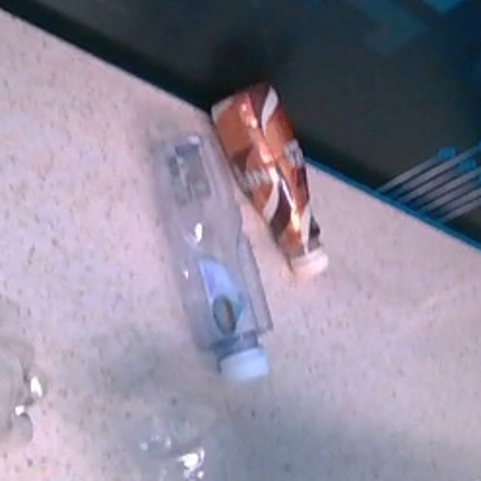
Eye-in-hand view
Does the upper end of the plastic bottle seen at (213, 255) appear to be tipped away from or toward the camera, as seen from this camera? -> Away from the camera
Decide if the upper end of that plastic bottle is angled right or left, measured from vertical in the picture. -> Left
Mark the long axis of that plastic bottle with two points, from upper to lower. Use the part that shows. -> (183, 135) and (244, 382)
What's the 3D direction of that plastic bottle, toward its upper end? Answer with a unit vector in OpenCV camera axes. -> (-0.25, -0.95, 0.20)
